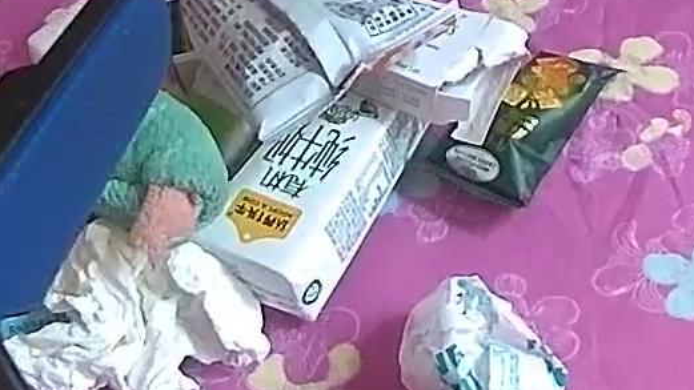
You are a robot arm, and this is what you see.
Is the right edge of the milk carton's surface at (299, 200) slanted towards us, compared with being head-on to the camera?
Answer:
yep
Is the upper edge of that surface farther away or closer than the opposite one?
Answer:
farther away
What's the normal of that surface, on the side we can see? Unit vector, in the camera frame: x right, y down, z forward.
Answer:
(-0.14, -0.56, -0.82)
